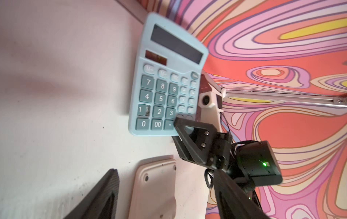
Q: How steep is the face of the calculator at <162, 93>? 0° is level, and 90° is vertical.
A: 16°
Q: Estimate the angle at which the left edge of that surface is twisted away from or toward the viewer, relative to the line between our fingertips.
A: Toward by 40°
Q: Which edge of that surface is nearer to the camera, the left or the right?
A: Left
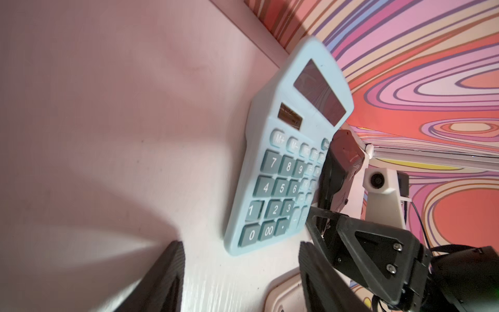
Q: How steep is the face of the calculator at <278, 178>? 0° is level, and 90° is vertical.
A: 10°
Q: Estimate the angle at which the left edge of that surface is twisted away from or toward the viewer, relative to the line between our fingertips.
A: Toward by 41°
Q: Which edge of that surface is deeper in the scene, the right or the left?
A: Right
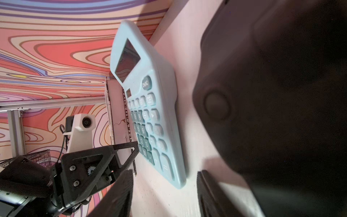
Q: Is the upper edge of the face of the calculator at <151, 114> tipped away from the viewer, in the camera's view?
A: No
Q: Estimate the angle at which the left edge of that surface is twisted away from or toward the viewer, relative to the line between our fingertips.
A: Away by 54°
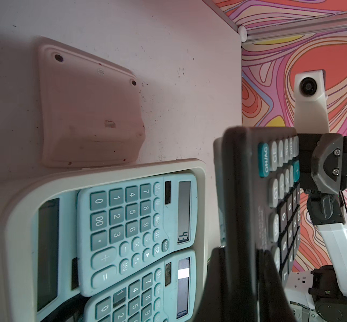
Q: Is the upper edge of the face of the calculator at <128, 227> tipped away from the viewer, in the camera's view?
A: No
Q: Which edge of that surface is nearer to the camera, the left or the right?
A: Left
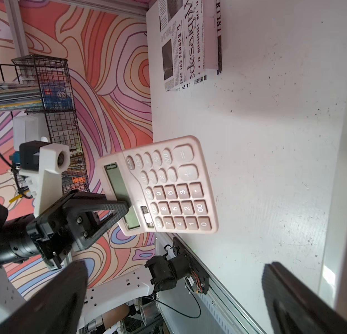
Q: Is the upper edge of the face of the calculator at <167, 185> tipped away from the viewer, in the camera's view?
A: No
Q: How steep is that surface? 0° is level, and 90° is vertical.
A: 38°
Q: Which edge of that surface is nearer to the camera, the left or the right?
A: Right
